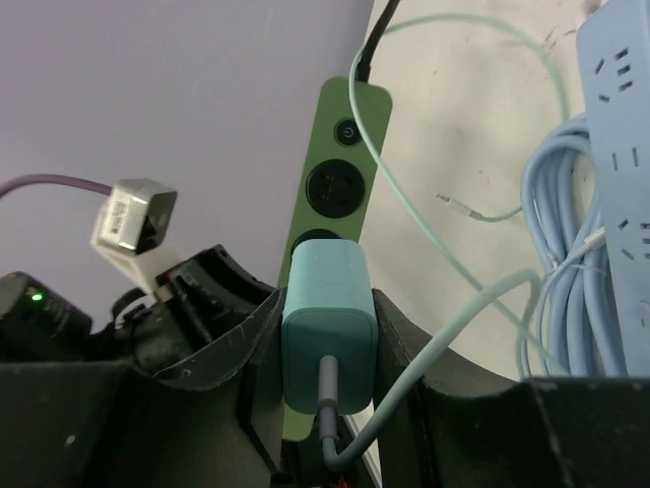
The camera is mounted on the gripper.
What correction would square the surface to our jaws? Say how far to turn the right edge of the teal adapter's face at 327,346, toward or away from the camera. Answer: turn it away from the camera by 2 degrees
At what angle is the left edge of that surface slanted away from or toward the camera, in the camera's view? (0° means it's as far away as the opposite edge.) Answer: away by 4 degrees
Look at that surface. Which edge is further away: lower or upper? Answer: lower
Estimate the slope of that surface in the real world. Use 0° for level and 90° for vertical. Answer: 65 degrees
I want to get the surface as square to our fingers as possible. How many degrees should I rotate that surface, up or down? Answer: turn it down by 33 degrees
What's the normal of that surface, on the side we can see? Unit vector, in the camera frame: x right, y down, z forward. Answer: (-0.06, 0.28, -0.96)
